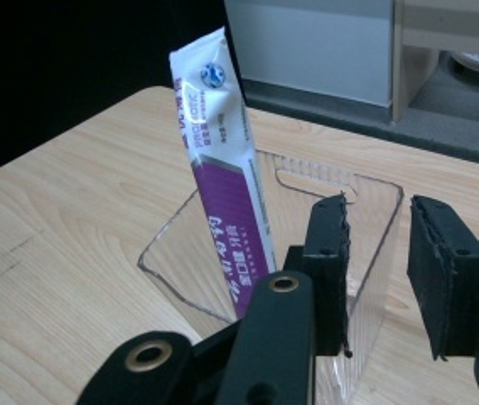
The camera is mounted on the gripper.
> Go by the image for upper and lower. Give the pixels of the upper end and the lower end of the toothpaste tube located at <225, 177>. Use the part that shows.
<189, 30> and <259, 311>
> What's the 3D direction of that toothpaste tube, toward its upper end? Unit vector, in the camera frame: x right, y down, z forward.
x=-0.23, y=-0.96, z=-0.14
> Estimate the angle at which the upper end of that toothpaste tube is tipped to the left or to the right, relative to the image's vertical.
left by 14 degrees
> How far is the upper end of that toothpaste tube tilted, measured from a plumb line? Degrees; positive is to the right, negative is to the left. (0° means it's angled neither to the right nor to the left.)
7
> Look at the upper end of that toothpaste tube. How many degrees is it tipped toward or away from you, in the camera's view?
toward by 5 degrees
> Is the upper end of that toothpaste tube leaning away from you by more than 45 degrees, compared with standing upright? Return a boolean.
false
